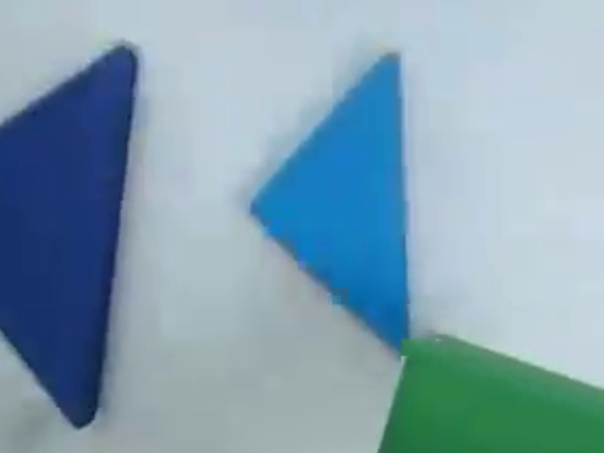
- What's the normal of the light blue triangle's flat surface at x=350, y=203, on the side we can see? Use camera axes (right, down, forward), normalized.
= x=-0.18, y=0.25, z=-0.95
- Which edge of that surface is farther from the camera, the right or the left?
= The left edge.
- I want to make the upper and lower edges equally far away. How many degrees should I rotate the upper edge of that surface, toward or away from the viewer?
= Turn it 13 deg away from the viewer.
